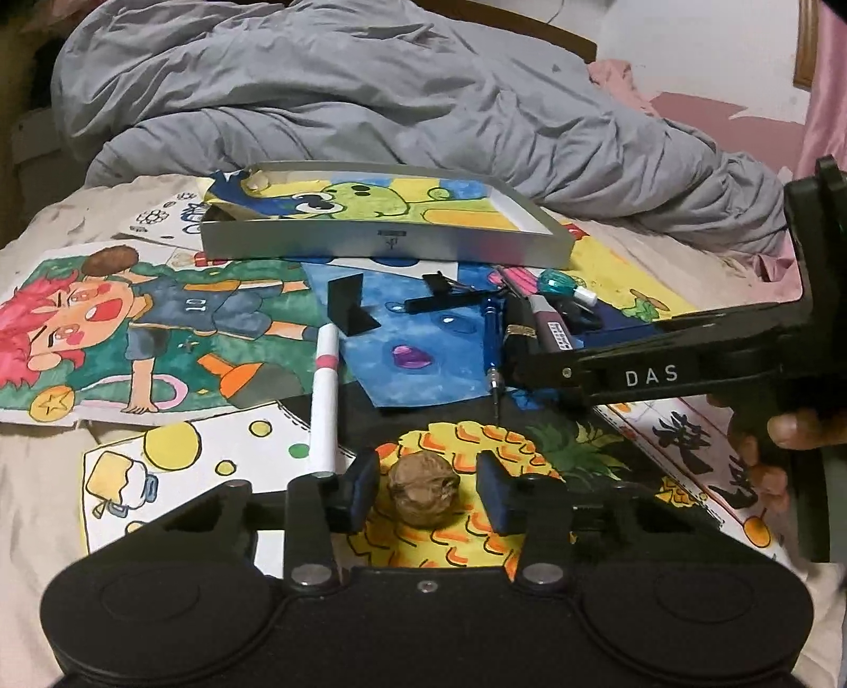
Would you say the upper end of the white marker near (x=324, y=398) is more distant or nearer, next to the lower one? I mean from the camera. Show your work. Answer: Ends: upper (x=329, y=322); lower (x=322, y=474)
Axis, lower to upper (right, down, forward): (-0.15, -0.60, 0.79)
Result: More distant
